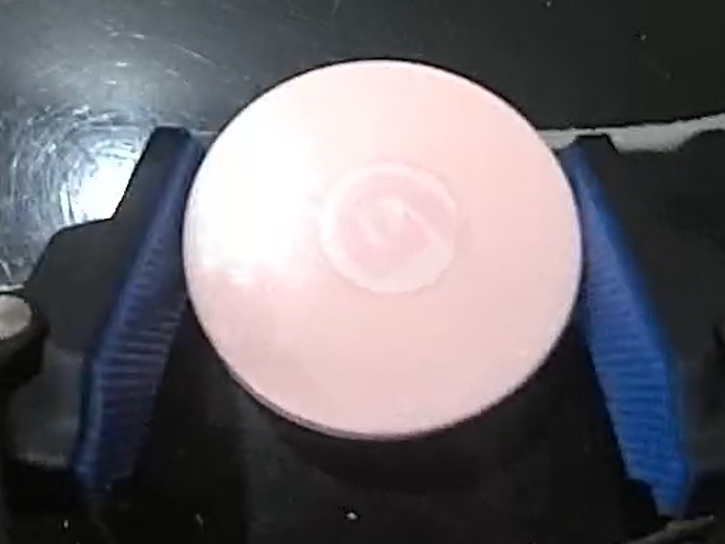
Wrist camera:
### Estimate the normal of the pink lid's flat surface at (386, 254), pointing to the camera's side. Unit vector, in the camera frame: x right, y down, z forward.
(-0.02, -0.23, -0.97)

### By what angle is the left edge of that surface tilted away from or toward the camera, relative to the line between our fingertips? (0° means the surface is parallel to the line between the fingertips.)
0 degrees.

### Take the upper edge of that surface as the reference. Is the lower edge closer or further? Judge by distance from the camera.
Closer.

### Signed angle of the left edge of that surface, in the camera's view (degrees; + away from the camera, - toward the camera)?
0

